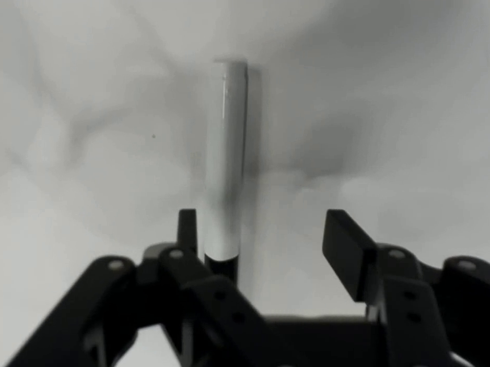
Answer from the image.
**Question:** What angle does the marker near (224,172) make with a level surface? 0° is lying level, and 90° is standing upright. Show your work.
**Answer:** Ends: lower (219,282); upper (229,60)
Axis, upper to lower (right, down, forward): (-0.06, 0.96, 0.28)
Up: (-0.04, 0.33, -0.94)
Result: 3 deg

